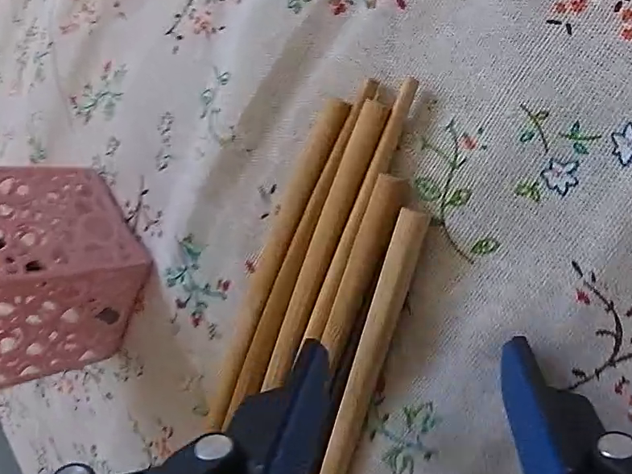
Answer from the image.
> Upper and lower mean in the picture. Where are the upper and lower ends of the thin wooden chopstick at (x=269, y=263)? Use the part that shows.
(x=338, y=99) and (x=211, y=430)
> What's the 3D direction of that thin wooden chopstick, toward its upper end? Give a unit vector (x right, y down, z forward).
x=0.38, y=-0.87, z=-0.33
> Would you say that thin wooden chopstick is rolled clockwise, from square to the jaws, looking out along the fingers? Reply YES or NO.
YES
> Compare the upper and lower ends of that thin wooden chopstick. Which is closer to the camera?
The upper end.
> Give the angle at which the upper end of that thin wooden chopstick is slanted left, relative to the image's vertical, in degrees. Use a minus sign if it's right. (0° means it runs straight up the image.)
-21
